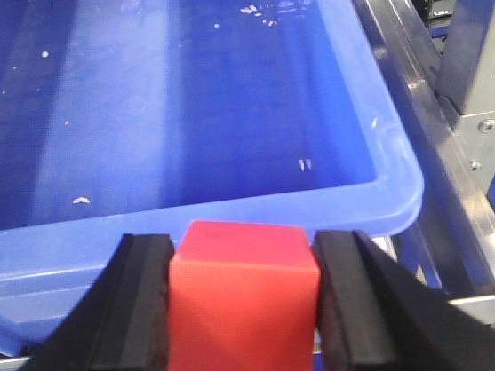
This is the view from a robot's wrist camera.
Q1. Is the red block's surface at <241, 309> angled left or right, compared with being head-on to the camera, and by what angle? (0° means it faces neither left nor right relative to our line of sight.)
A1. 0°.

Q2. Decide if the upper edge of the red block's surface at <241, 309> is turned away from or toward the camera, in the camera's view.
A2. Toward.

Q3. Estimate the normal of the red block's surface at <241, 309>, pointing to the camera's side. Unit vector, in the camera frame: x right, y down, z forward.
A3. [0.02, 0.34, -0.94]

